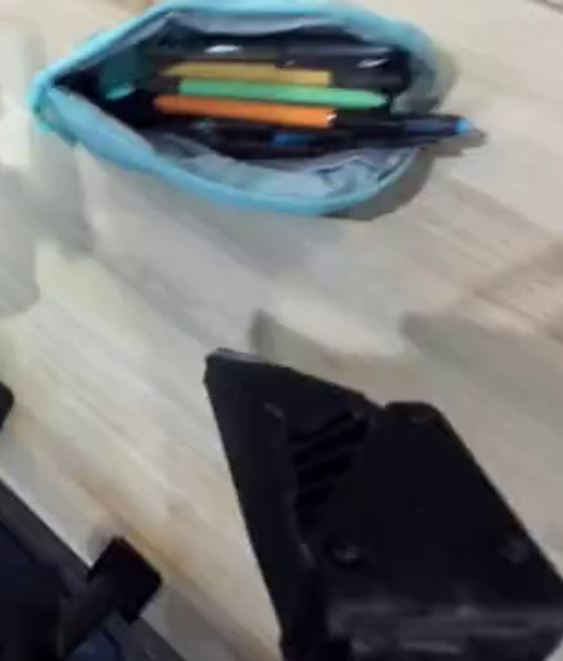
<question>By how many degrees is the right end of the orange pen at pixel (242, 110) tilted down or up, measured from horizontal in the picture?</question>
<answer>5 deg down</answer>
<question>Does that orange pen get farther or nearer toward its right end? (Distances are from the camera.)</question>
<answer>nearer</answer>
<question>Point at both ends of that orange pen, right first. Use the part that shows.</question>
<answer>(334, 118) and (154, 102)</answer>
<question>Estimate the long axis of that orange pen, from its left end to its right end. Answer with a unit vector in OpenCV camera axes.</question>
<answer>(0.88, 0.29, -0.38)</answer>
